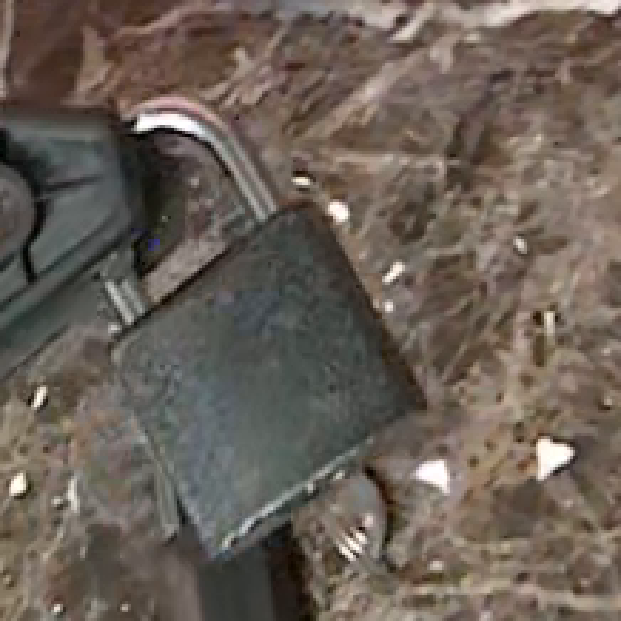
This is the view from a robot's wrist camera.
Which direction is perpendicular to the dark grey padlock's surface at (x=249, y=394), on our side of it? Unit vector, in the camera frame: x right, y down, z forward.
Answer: [-0.37, -0.03, -0.93]
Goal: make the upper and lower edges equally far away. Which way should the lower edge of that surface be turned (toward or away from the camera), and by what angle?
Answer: 0°.
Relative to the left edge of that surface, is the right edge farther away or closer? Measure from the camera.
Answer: Closer.
